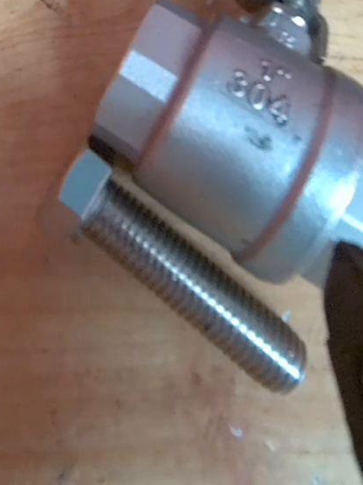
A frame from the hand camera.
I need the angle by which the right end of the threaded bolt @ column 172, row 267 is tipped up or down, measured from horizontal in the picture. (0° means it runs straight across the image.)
Down by 40 degrees
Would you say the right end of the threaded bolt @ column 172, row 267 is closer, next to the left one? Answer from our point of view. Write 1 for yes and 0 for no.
0
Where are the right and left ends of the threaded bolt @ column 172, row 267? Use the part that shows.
column 303, row 376 and column 63, row 177
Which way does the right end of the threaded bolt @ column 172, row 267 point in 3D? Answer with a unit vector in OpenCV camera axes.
[0.76, 0.53, 0.36]
